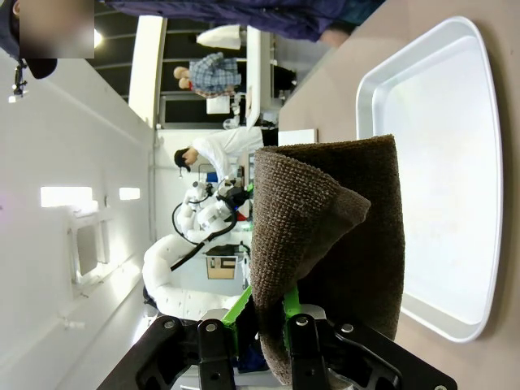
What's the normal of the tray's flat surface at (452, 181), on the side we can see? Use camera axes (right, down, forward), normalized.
(-0.99, 0.01, -0.14)
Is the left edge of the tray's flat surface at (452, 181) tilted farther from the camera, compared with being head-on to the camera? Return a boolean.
true
